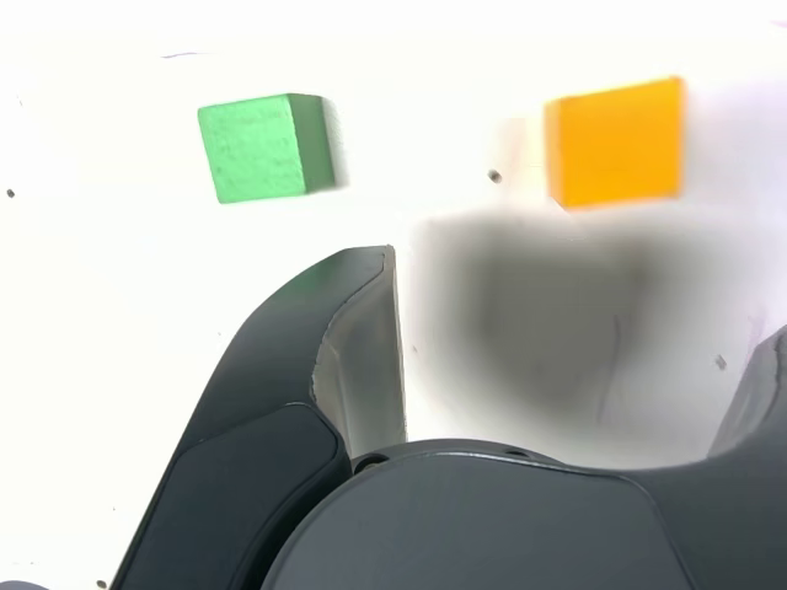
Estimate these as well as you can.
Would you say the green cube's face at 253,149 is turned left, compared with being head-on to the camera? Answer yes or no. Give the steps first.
Normal (right, down, forward): (-0.16, 0.33, -0.93)
Result: yes
